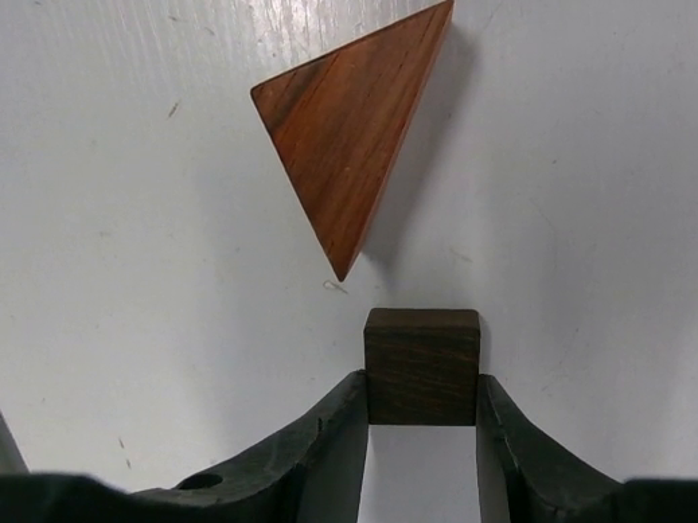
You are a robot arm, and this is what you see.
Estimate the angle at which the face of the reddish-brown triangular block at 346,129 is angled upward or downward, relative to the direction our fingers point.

27 degrees up

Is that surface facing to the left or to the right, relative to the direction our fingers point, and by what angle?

3 degrees right

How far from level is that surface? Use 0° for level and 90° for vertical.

2 degrees

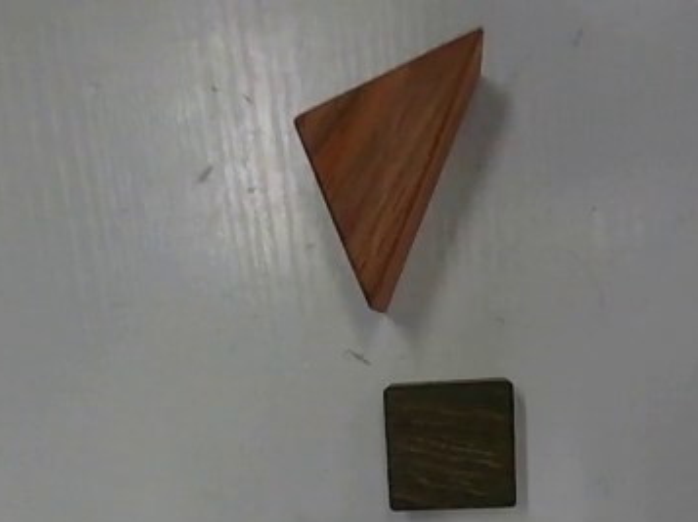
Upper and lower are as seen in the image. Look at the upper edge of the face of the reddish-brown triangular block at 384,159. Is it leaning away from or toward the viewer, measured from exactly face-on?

away

